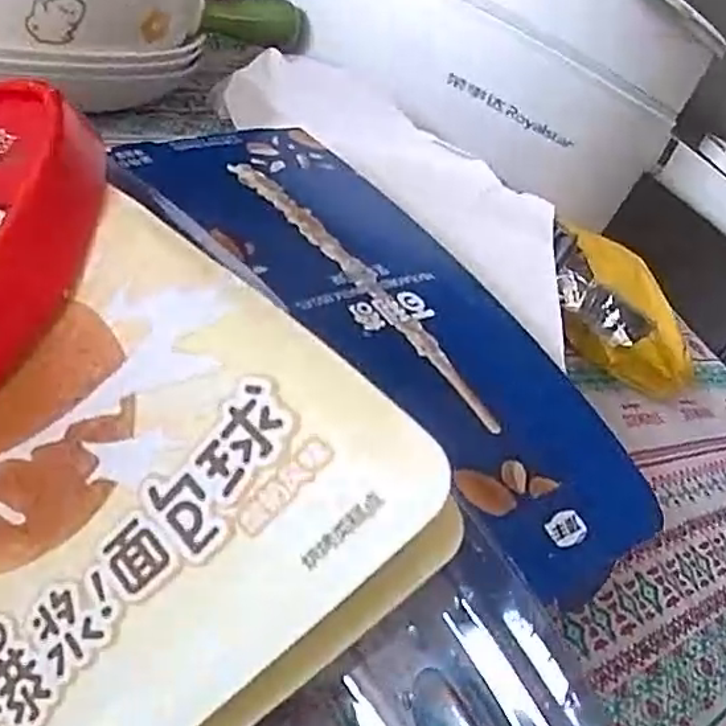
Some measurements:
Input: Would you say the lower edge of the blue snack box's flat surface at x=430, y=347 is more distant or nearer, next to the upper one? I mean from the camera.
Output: Nearer.
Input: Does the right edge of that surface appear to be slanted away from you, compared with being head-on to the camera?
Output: Yep.
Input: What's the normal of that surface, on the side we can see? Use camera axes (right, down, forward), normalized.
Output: [0.34, -0.67, -0.66]
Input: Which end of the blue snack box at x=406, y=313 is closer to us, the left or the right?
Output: Right.
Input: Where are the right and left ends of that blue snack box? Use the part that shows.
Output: x=623, y=565 and x=145, y=107
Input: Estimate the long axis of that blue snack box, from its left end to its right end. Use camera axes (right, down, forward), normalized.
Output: [0.65, 0.67, -0.35]
